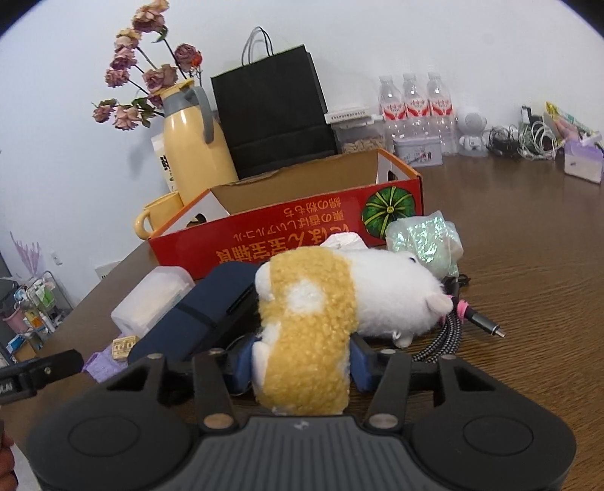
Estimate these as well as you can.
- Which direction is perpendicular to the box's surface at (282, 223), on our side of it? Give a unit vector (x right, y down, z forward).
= [-0.05, 0.50, -0.87]
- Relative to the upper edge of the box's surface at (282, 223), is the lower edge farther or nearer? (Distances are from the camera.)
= Farther
